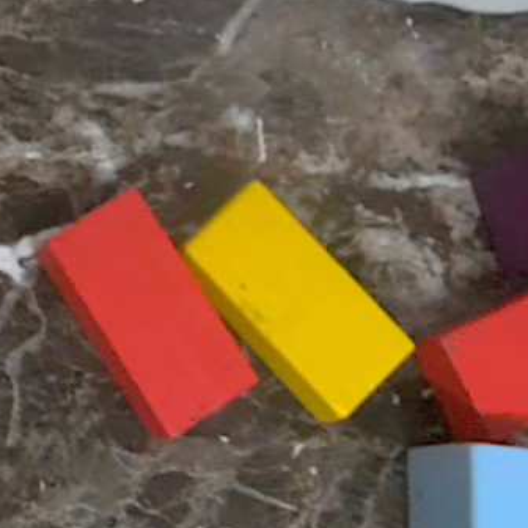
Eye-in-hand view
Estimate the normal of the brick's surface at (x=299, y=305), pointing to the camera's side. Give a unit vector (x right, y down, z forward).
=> x=0.39, y=-0.20, z=-0.90
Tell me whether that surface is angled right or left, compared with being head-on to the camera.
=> right
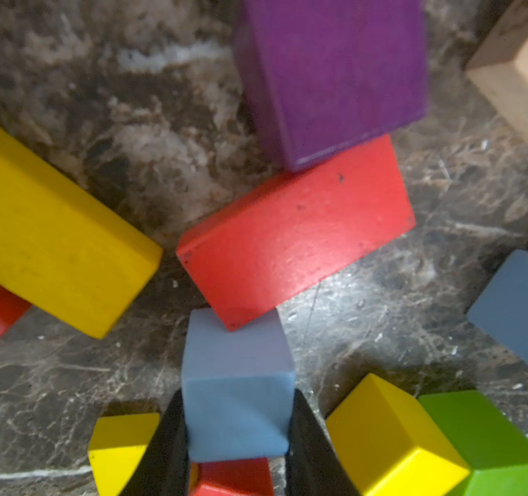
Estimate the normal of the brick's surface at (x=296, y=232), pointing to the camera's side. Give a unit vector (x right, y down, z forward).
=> x=0.19, y=0.38, z=-0.91
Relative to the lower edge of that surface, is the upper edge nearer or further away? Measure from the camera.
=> nearer
